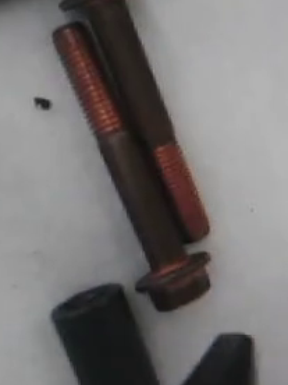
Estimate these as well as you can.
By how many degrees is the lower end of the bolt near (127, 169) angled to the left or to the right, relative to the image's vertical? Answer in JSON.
{"direction": "right", "degrees": 24}
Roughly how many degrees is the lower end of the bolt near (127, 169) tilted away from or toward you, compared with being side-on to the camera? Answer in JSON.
{"direction": "none", "degrees": 0}
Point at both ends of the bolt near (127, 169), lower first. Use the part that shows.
(187, 303) and (63, 26)
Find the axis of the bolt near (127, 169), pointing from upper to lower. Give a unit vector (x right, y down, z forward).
(0.40, 0.92, 0.05)
